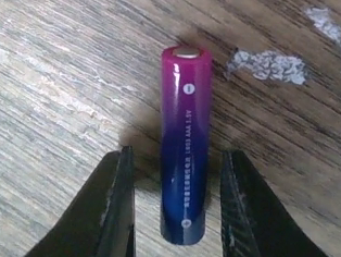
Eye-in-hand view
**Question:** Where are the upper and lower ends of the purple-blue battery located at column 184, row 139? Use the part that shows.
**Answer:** column 188, row 46 and column 181, row 244

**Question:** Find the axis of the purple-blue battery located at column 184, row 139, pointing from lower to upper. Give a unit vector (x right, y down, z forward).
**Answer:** x=0.02, y=-0.88, z=-0.48

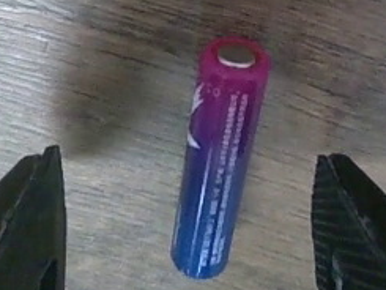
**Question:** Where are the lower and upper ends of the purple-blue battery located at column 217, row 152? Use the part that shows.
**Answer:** column 194, row 278 and column 238, row 38

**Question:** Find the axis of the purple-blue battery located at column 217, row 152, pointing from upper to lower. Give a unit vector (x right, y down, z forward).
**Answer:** x=-0.12, y=0.74, z=0.66

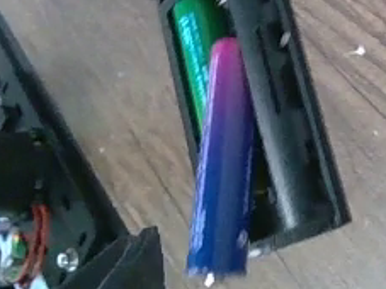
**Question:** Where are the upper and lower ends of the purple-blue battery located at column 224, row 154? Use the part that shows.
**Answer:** column 232, row 38 and column 216, row 277

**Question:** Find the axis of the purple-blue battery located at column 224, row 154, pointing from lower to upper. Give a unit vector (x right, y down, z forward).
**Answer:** x=0.07, y=-0.98, z=0.21

